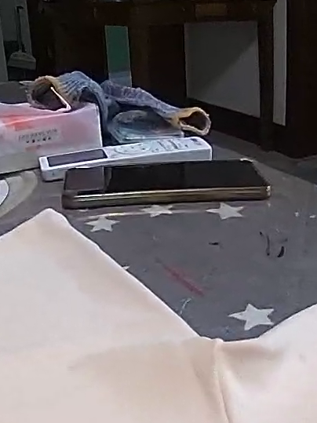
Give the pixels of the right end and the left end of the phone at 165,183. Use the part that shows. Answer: 269,178 and 61,191
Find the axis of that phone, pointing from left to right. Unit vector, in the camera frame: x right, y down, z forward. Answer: [0.99, -0.08, 0.11]
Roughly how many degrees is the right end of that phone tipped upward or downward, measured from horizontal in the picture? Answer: 4° upward.
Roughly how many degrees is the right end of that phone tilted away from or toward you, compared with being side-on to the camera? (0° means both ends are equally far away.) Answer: 7° away from me.
